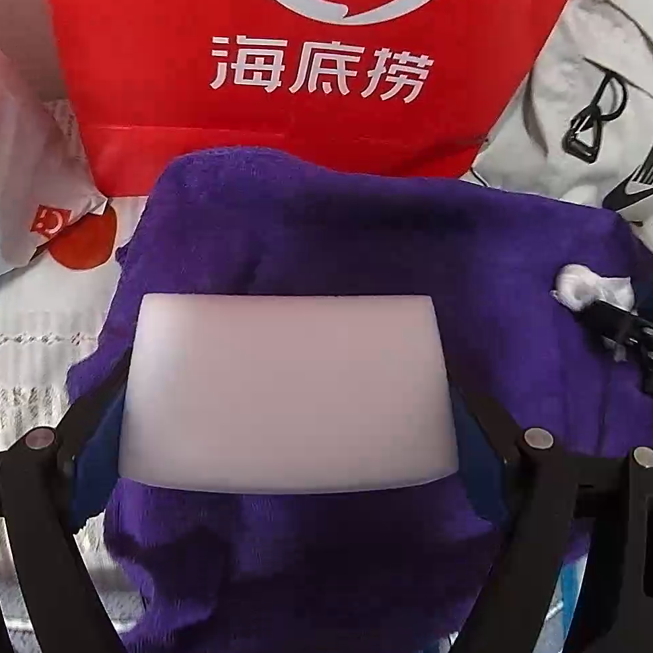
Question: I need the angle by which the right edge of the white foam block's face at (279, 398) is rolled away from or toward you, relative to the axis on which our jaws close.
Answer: 5° away

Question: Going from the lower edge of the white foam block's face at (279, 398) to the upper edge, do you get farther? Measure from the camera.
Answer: Yep

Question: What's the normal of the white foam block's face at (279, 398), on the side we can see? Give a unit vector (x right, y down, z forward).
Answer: (0.18, -0.41, -0.89)

